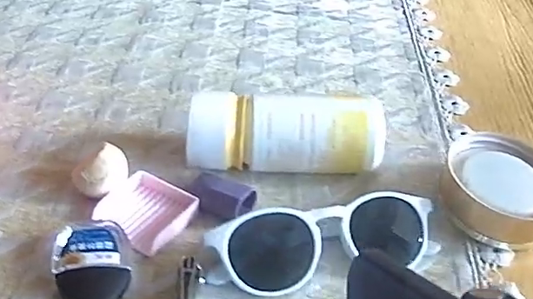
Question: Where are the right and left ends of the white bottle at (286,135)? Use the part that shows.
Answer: (385,140) and (186,129)

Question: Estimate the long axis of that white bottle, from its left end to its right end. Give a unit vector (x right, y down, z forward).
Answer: x=1.00, y=0.06, z=0.04

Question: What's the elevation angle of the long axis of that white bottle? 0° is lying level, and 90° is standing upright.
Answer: 1 deg

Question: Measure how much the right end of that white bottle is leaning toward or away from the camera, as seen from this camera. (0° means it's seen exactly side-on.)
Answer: 4 deg away

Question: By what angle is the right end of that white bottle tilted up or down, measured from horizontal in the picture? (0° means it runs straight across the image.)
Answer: 3 deg down

